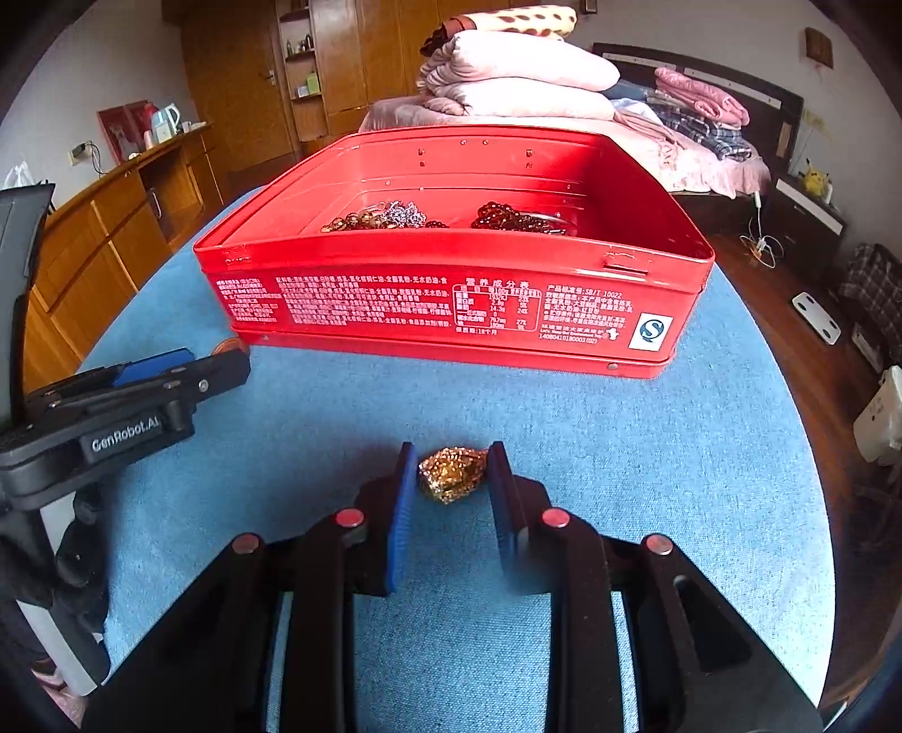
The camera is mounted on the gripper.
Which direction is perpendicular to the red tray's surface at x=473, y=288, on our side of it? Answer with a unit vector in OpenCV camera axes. x=-0.17, y=0.74, z=-0.65
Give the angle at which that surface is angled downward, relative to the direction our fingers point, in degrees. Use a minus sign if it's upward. 35
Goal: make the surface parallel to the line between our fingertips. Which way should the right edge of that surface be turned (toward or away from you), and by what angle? turn it away from me by 10 degrees
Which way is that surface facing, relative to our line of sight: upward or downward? down
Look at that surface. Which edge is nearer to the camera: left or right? right
